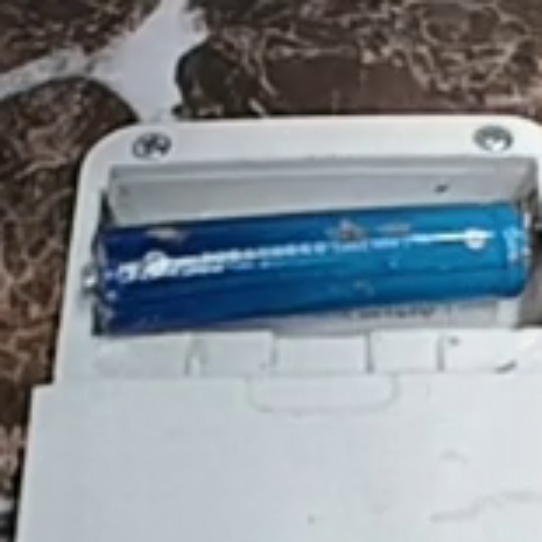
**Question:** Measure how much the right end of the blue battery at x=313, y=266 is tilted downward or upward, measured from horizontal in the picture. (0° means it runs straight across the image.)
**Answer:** 5 degrees upward

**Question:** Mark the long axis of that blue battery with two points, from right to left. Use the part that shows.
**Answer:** x=531, y=252 and x=95, y=287

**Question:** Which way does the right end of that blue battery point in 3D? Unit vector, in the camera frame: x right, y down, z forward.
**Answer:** [1.00, -0.09, -0.02]

